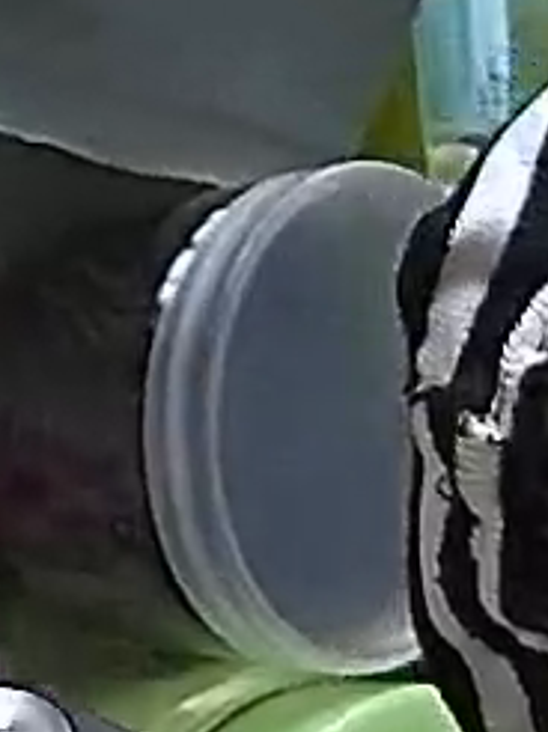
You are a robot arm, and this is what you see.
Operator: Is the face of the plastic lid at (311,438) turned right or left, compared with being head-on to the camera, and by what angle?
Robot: Right by 51 degrees.
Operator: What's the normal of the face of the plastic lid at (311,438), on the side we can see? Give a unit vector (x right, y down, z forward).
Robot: (0.77, -0.02, -0.64)
